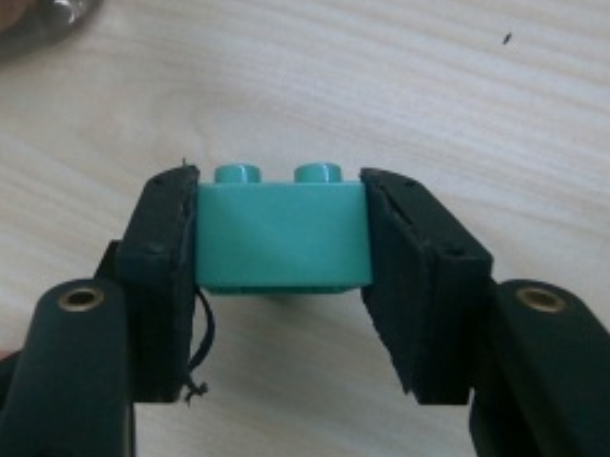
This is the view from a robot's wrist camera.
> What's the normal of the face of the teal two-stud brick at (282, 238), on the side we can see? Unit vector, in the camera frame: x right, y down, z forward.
x=0.13, y=-0.19, z=-0.97
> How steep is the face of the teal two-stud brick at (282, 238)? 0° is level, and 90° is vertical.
2°
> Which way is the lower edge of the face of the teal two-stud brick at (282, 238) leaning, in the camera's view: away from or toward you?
Toward me
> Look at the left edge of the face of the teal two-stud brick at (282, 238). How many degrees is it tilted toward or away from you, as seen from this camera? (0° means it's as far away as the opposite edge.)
Toward me by 5°
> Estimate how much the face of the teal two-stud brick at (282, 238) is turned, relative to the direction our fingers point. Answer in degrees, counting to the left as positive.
0
